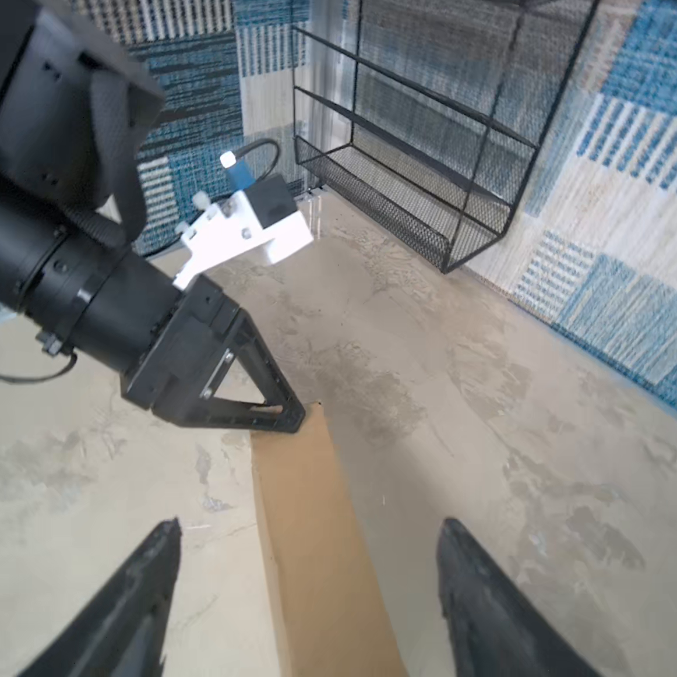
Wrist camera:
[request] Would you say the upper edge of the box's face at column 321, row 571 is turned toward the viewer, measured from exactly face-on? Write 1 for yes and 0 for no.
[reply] 0
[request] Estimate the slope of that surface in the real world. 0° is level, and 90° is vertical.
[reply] 13 degrees.
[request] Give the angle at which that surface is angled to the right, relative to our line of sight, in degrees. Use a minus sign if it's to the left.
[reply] 16
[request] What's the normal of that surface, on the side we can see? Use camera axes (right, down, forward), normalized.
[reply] (0.30, -0.69, -0.66)
